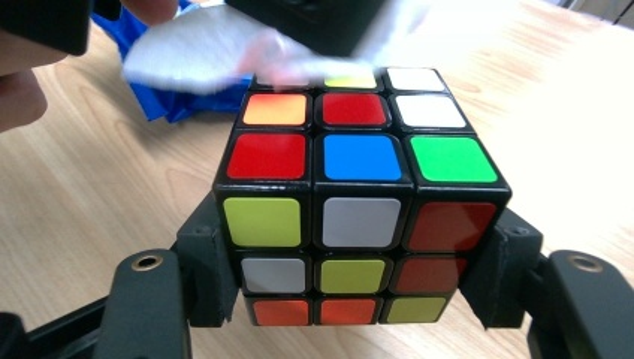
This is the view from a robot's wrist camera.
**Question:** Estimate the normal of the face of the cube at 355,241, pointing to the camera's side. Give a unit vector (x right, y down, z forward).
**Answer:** [0.01, 0.66, -0.75]

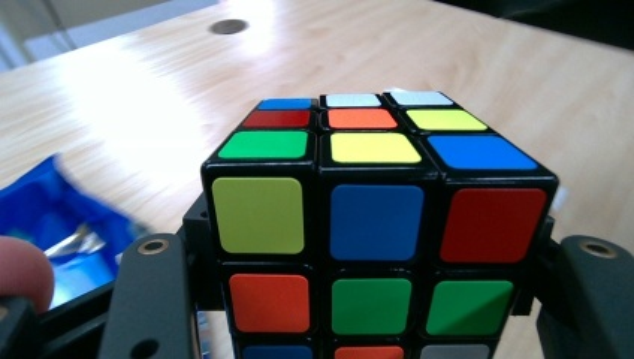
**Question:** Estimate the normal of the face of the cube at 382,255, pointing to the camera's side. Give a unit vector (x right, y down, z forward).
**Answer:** [-0.04, 0.39, -0.92]

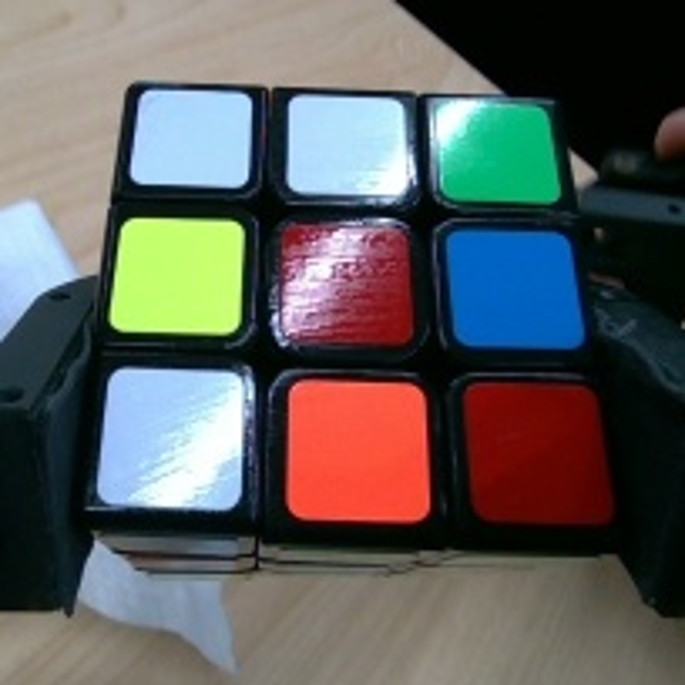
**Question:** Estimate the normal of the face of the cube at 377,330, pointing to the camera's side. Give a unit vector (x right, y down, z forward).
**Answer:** [0.09, -0.35, -0.93]

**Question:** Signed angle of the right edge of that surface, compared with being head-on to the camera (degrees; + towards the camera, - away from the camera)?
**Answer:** -8

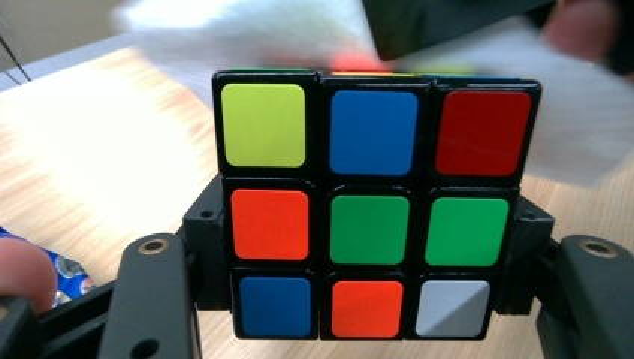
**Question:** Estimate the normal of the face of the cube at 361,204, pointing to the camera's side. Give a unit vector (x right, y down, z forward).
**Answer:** [-0.04, 0.27, -0.96]

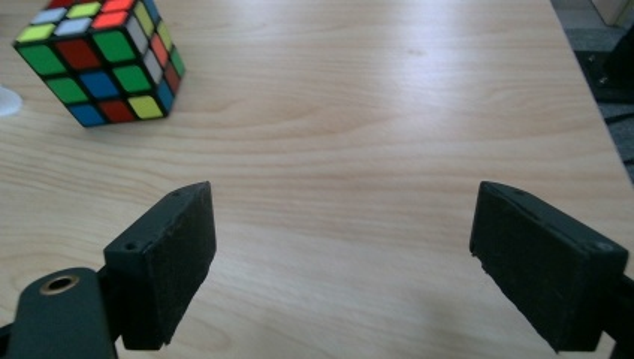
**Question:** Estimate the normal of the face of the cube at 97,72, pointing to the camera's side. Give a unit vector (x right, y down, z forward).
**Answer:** [0.10, 0.77, -0.63]

